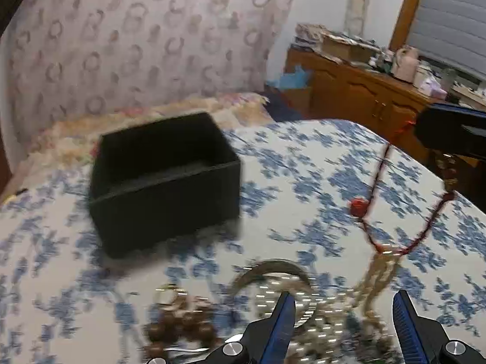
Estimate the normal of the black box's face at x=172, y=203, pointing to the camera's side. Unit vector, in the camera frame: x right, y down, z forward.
x=0.37, y=0.54, z=-0.76

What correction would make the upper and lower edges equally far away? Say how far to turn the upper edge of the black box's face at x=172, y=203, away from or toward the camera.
Turn it 37 degrees away from the camera.

